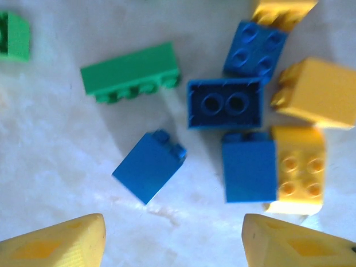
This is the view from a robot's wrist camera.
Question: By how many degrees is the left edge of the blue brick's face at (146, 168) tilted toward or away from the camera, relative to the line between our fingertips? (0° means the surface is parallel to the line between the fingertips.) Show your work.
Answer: Normal (right, down, forward): [-0.14, 0.04, -0.99]
Line between the fingertips: [1.00, 0.00, 0.03]
Result: Away from the camera by 9 degrees.

